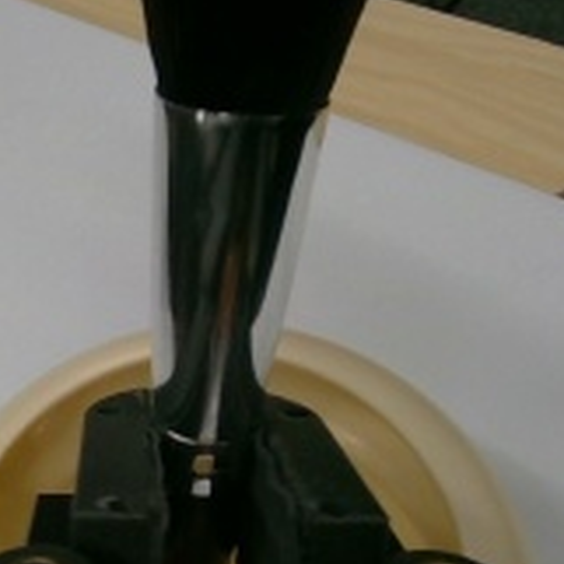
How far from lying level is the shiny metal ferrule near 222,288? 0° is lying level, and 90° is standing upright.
67°
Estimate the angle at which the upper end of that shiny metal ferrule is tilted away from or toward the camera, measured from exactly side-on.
toward by 34°
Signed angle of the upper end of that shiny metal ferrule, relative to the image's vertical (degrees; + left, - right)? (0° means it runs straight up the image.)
-6
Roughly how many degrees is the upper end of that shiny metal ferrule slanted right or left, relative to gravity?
right by 13°
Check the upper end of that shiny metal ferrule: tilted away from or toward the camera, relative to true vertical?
away
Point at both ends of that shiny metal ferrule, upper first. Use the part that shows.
243,104 and 203,461
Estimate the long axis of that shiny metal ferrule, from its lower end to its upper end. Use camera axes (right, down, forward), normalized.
[0.13, -0.84, -0.52]
